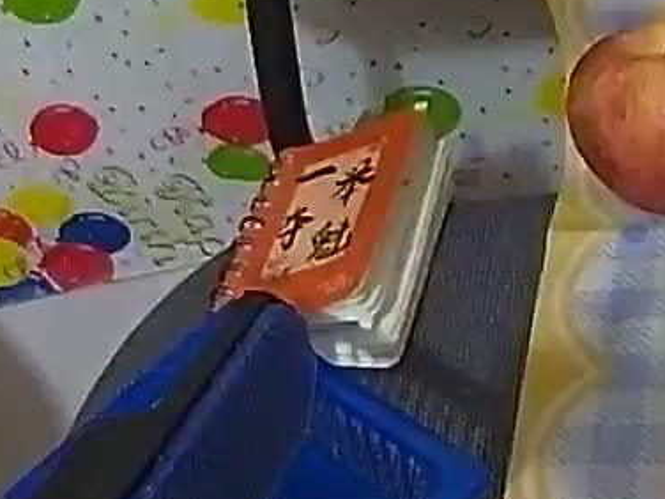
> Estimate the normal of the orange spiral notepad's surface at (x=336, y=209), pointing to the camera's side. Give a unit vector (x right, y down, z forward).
x=-0.55, y=-0.67, z=-0.51
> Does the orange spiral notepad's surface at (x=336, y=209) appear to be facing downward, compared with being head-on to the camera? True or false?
False
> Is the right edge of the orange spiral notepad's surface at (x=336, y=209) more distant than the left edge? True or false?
False
